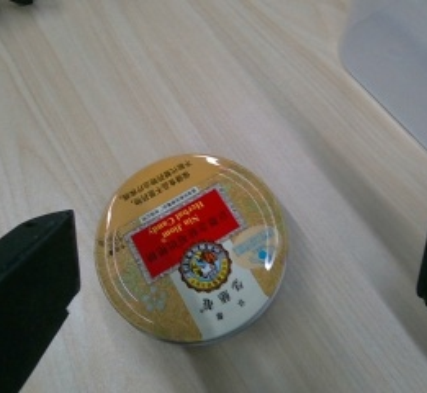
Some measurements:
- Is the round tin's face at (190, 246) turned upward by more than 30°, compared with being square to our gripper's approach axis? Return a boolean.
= True
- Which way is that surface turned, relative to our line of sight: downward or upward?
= Up
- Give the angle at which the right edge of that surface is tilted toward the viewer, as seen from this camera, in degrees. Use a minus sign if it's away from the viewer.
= 7
